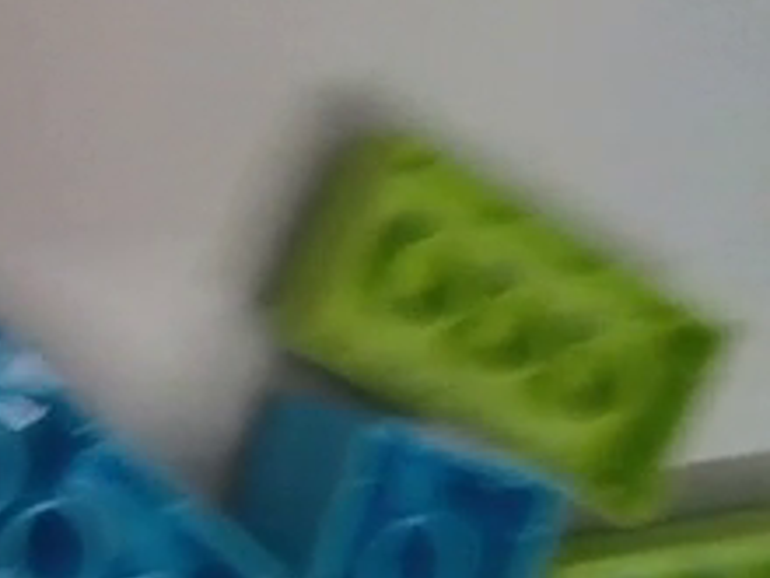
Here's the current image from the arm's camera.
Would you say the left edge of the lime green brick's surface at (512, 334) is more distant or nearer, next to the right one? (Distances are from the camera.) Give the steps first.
Normal (right, down, forward): (0.63, 0.09, -0.77)
Result: nearer
